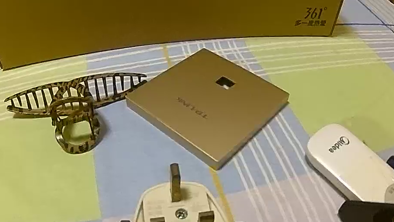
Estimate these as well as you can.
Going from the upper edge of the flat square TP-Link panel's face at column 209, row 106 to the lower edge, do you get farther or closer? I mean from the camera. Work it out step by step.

Normal (right, down, forward): [0.05, -0.70, -0.71]
Result: closer

